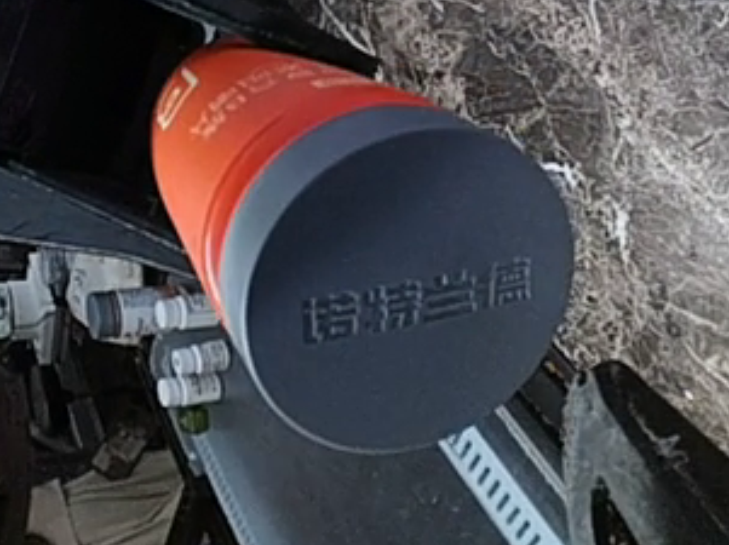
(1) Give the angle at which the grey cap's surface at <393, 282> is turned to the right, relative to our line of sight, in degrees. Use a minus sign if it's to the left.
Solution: 22
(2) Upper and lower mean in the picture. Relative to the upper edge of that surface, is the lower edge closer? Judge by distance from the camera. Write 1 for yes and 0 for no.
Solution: 0
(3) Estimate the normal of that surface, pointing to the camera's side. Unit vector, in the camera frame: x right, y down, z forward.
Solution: (0.32, 0.39, -0.86)
